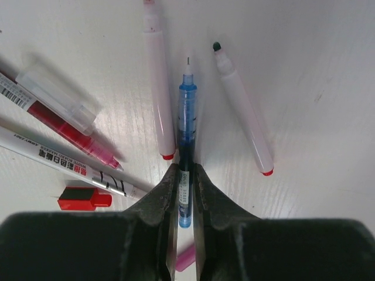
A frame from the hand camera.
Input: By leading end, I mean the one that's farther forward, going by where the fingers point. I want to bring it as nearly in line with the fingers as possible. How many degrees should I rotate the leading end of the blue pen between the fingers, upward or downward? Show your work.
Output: Ends: upper (187, 57); lower (185, 228)
Axis, lower to upper (right, down, forward): x=0.01, y=-0.84, z=-0.54
Fingers: x=0.00, y=-0.78, z=0.63
Result: turn it down by 72 degrees
